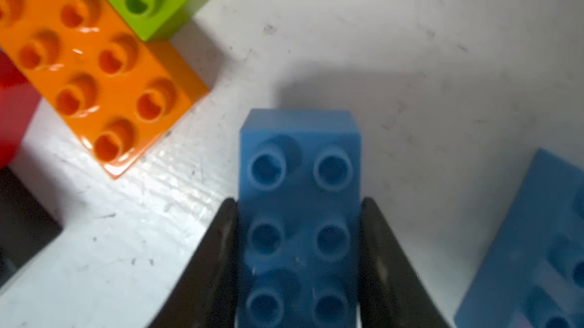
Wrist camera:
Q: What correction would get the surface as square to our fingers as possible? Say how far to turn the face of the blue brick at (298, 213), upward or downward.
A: Turn it downward by 32 deg.
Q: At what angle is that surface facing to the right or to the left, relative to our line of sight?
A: To the right by 1 deg.
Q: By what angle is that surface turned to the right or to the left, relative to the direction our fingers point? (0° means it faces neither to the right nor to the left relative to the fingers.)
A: To the right by 1 deg.
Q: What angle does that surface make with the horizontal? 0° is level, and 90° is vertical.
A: 5 deg.
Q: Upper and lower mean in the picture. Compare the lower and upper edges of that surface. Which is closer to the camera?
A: The upper edge.
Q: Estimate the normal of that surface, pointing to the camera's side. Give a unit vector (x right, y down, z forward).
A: (-0.01, 0.27, -0.96)
